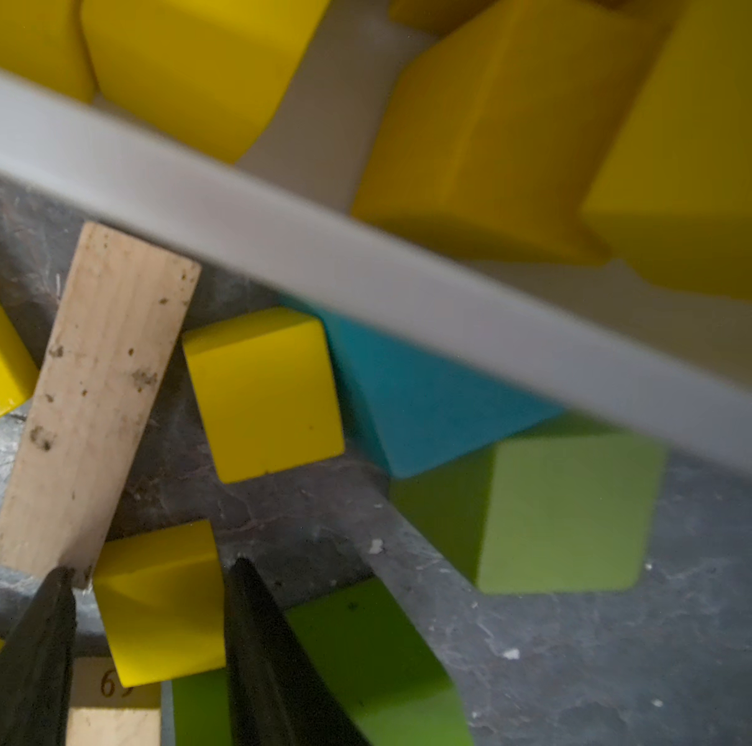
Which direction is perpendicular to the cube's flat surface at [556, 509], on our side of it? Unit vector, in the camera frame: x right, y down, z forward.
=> (0.47, 0.25, -0.85)
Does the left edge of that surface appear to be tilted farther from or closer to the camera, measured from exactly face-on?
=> closer
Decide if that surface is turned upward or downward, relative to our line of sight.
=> down
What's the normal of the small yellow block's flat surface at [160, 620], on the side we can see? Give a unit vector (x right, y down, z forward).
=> (0.44, 0.23, -0.87)
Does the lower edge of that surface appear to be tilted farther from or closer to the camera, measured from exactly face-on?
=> farther
